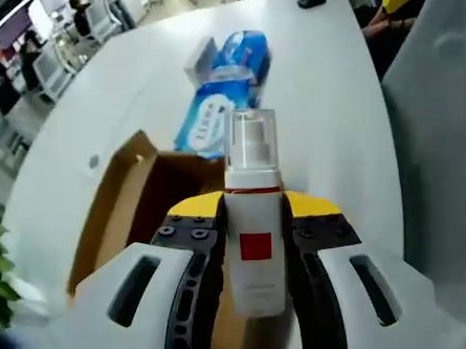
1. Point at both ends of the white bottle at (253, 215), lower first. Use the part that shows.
(258, 316) and (250, 110)
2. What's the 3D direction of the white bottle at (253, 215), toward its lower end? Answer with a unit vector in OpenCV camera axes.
(0.02, 1.00, -0.02)
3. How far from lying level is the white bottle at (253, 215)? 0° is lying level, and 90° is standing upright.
23 degrees.
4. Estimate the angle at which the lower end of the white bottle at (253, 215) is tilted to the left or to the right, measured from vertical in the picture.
2 degrees to the right.
